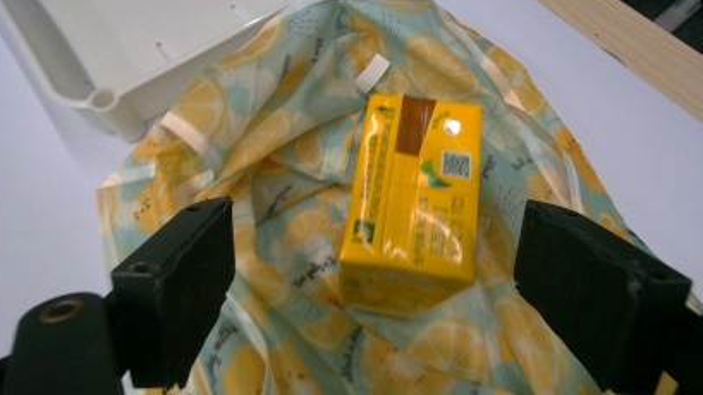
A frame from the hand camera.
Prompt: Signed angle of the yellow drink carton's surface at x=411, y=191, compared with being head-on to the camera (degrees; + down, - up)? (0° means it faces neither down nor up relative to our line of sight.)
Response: -24

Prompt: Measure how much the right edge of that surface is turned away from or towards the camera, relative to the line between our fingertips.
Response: 0°

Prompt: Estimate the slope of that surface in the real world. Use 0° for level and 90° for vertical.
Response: 2°

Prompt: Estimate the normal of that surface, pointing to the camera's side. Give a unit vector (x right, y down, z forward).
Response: (0.04, -0.38, -0.92)

